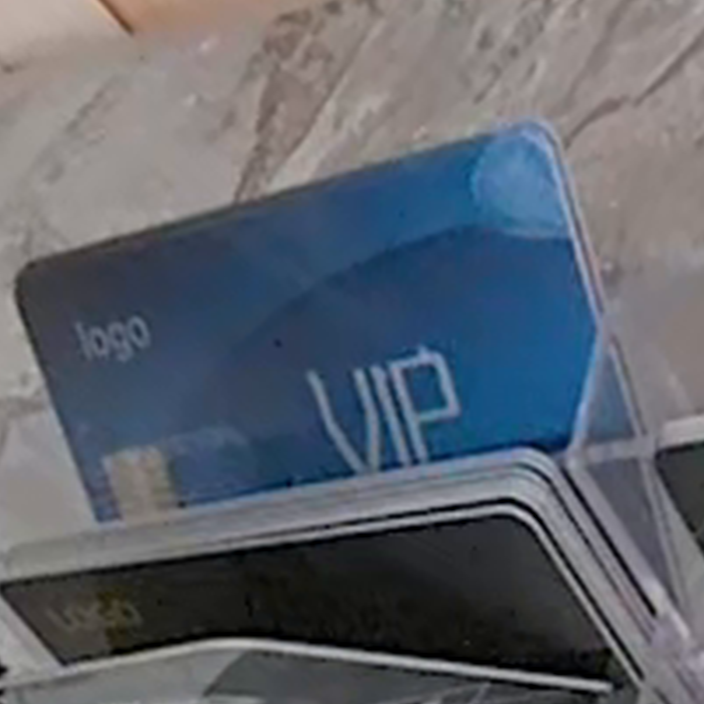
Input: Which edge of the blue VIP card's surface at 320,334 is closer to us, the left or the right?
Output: The right edge.
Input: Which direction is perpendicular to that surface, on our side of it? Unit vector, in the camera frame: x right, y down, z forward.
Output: [-0.63, 0.21, -0.75]
